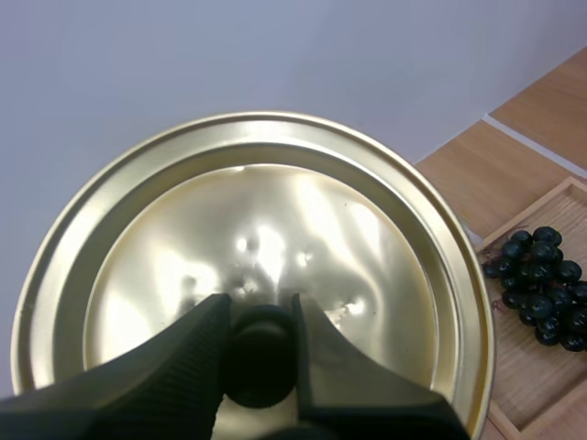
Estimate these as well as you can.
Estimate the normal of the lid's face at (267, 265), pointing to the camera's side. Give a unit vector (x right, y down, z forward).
[0.02, -0.11, -0.99]
